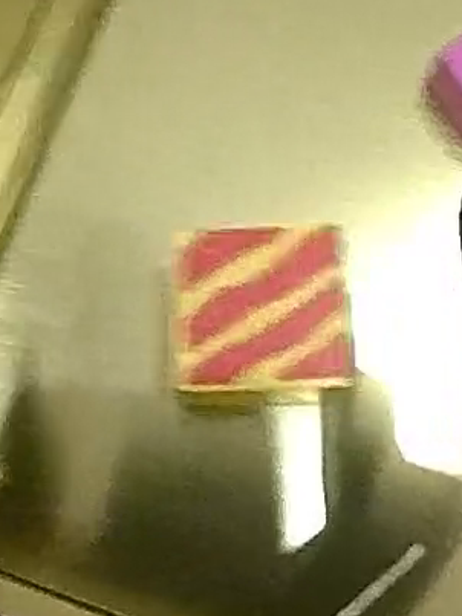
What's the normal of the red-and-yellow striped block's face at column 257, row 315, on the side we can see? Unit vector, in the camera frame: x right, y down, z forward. [-0.03, -0.18, -0.98]
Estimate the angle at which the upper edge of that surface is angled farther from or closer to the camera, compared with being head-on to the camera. farther by 10 degrees
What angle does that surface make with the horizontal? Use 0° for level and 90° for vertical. 0 degrees
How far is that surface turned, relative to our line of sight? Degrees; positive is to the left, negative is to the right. 0
